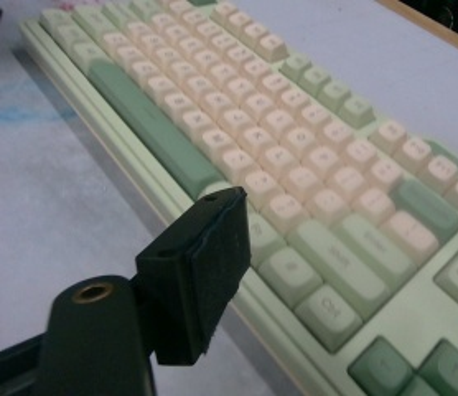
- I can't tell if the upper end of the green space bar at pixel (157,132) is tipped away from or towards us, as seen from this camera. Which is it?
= away from us
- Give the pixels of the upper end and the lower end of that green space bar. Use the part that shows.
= (95,63) and (209,191)
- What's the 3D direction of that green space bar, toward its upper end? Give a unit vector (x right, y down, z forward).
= [-0.55, -0.63, 0.56]
